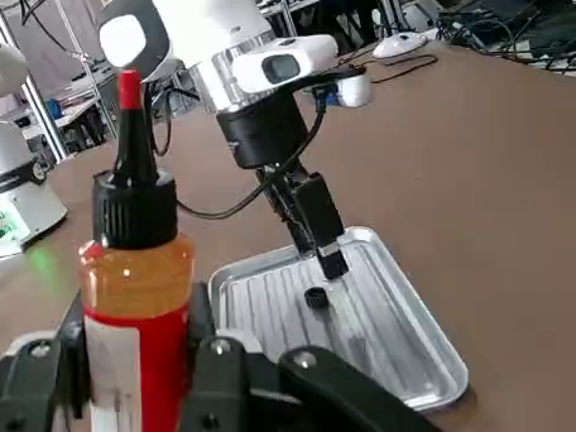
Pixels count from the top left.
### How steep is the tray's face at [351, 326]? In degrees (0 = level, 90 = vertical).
1°

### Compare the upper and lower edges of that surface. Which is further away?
Upper

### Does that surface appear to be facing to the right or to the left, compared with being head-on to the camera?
Left

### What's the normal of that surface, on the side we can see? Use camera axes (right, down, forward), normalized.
(-0.30, -0.85, -0.43)

